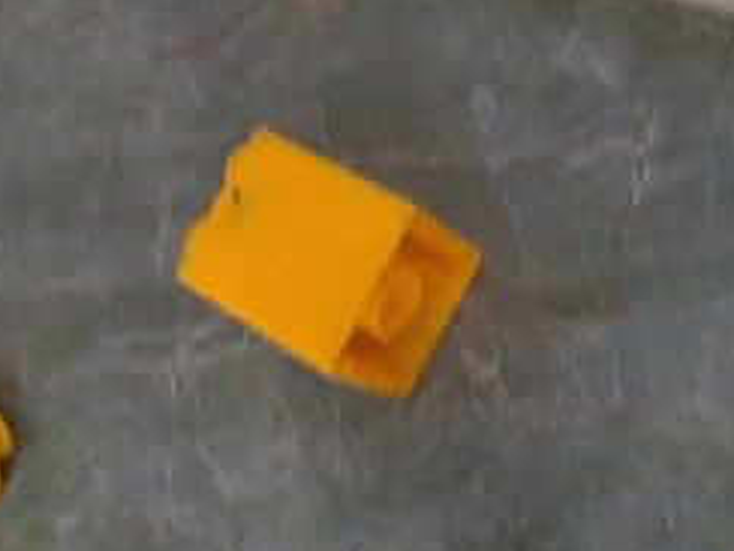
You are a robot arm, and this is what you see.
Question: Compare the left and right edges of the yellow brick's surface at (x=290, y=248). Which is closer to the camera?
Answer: Right

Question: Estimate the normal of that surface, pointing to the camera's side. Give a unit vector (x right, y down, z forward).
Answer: (-0.45, -0.24, -0.86)

